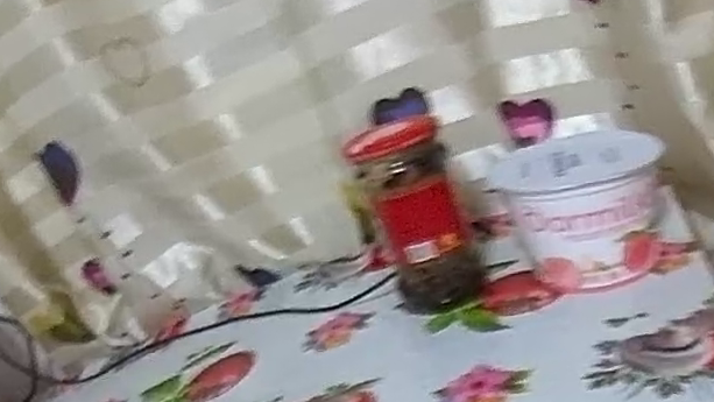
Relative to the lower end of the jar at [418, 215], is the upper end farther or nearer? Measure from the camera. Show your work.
Ends: upper [384, 123]; lower [452, 308]
Axis, lower to upper (right, down, forward): (-0.37, -0.88, -0.29)
Result: Nearer.
